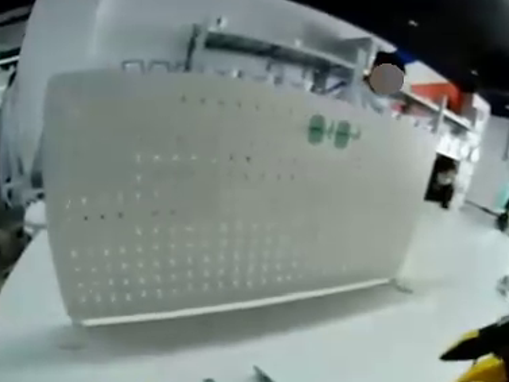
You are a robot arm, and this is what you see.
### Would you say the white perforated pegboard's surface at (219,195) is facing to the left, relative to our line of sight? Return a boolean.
False

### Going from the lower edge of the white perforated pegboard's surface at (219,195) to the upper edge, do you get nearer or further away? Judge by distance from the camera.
Nearer

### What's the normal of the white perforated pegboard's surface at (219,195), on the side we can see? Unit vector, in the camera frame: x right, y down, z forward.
x=0.34, y=0.26, z=-0.90

